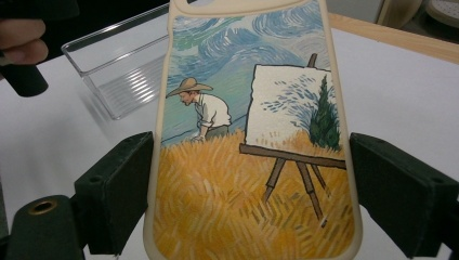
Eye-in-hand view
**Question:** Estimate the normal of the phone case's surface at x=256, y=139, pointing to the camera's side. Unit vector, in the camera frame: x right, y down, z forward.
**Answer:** [-0.07, -0.30, -0.95]

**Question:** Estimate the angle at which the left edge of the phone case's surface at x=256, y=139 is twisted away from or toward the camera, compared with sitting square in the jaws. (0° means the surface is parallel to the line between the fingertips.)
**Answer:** 4 degrees away from the camera

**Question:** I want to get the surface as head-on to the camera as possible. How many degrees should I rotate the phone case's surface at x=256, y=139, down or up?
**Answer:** Turn it 15 degrees down

